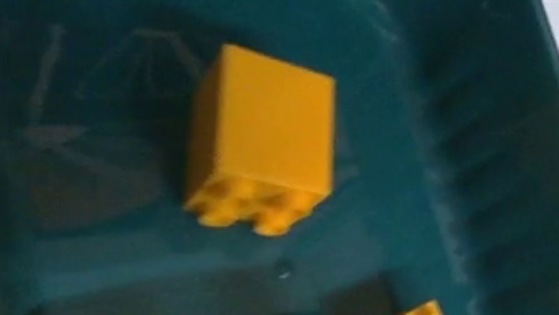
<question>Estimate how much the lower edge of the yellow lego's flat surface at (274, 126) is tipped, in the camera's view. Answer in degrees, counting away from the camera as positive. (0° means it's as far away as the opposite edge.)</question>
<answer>-26</answer>
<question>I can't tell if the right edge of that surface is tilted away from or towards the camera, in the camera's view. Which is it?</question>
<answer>Away.</answer>
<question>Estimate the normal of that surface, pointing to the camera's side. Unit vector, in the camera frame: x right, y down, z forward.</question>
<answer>(0.36, -0.38, -0.85)</answer>
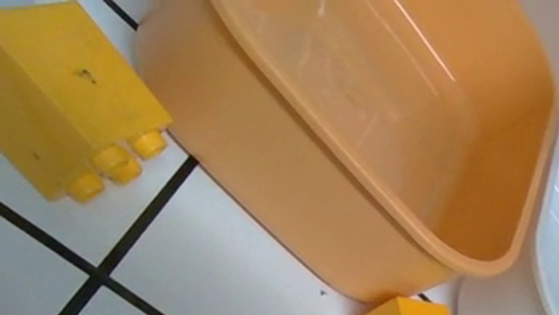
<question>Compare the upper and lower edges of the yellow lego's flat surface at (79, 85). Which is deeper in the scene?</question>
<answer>Upper.</answer>
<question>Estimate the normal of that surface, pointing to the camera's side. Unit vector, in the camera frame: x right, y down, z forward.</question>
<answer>(0.57, -0.51, -0.64)</answer>
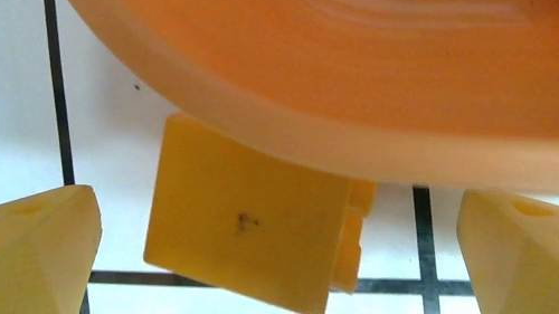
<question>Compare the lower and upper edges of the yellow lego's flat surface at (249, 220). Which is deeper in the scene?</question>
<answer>Lower.</answer>
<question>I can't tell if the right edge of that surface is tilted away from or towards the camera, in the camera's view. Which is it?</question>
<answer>Towards.</answer>
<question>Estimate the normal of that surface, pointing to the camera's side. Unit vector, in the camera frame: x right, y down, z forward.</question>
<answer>(-0.22, 0.30, -0.93)</answer>
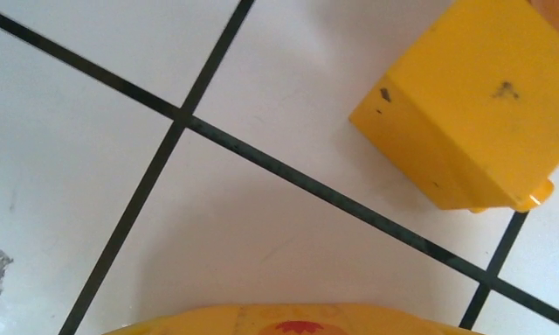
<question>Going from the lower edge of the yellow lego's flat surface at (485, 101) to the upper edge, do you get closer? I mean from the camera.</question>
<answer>No.</answer>
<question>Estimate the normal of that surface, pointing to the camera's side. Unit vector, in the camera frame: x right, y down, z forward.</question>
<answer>(0.01, -0.13, -0.99)</answer>
